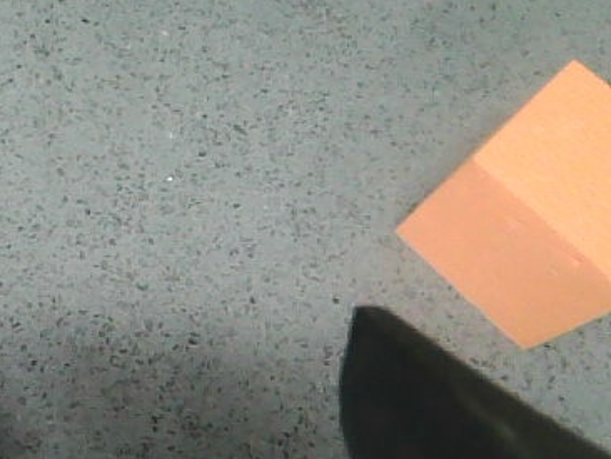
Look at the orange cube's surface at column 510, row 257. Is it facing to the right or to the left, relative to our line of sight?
left
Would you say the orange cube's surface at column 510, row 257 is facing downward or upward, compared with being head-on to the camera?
down
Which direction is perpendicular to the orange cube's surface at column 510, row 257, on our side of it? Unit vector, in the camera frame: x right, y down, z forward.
x=-0.64, y=0.59, z=-0.49
